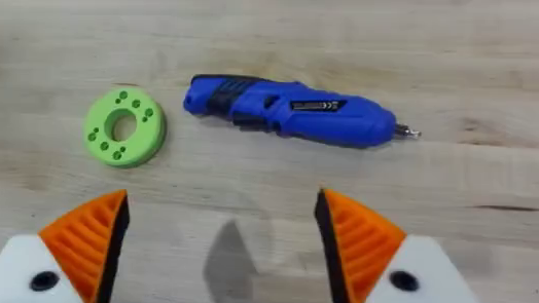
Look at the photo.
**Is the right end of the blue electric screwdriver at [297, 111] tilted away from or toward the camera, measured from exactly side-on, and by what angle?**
toward the camera by 7°

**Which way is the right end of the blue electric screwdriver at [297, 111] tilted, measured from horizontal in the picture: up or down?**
down

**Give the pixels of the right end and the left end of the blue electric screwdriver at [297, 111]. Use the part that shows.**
[420, 134] and [186, 90]

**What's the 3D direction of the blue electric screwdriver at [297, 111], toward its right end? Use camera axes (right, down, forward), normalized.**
[0.96, 0.22, -0.15]

